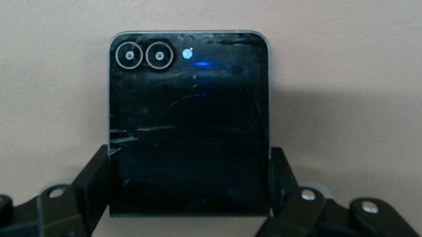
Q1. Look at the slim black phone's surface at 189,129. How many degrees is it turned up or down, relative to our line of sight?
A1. 13 deg down

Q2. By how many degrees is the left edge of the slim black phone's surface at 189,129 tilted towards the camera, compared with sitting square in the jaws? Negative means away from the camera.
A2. 0

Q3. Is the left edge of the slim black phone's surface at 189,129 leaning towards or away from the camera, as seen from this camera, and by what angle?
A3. 4 deg away from the camera

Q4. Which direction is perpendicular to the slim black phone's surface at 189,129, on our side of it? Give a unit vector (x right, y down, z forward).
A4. [0.00, 0.20, -0.98]

